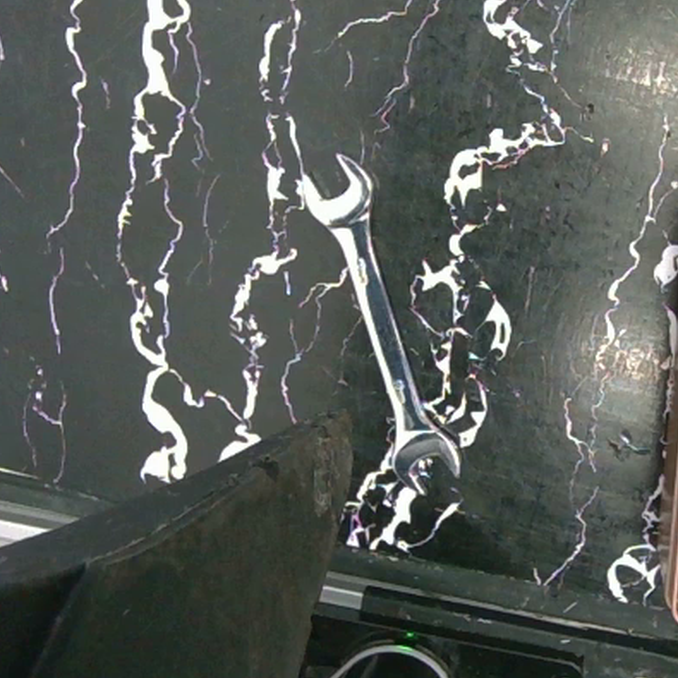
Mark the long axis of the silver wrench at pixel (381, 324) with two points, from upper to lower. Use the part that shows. (328, 157) and (433, 485)
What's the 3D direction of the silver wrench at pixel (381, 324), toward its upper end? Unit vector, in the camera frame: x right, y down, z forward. (-0.30, -0.94, -0.14)
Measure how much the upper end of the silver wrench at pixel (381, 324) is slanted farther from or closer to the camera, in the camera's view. 8° closer to the camera
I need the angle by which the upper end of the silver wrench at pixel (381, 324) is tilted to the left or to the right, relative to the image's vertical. 18° to the left
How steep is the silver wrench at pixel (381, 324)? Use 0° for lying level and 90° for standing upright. 0°
